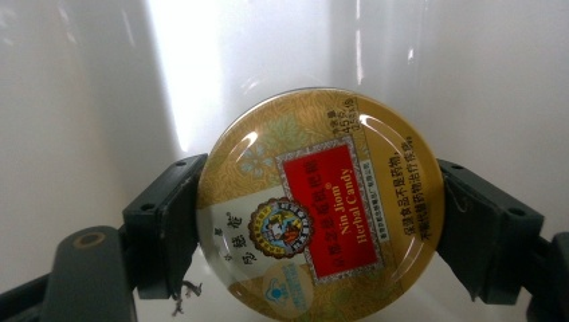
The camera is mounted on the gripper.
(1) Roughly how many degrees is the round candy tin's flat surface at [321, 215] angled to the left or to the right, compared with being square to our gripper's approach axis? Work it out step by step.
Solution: Normal (right, down, forward): [0.01, 0.18, -0.98]
Fingers: [-0.01, -0.31, 0.95]
Result: 0°
